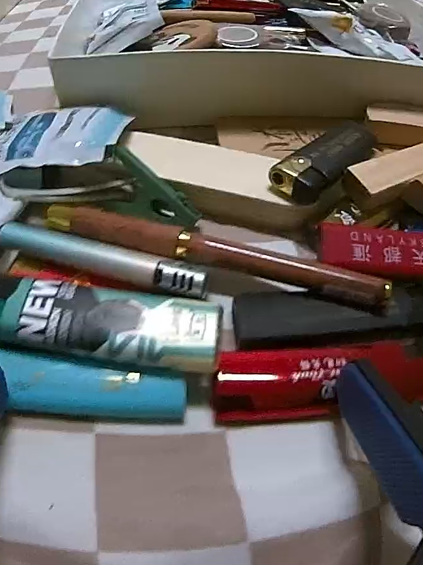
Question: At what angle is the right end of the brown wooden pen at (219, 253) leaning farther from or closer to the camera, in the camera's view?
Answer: 11° closer

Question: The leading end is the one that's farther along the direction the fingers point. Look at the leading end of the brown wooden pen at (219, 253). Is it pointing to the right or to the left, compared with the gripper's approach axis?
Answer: Left

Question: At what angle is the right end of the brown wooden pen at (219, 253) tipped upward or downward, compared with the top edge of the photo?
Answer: 14° down

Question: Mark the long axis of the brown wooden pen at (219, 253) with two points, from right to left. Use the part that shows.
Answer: (390, 295) and (47, 211)

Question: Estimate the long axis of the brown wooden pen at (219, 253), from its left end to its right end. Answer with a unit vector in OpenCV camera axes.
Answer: (0.96, 0.25, -0.16)

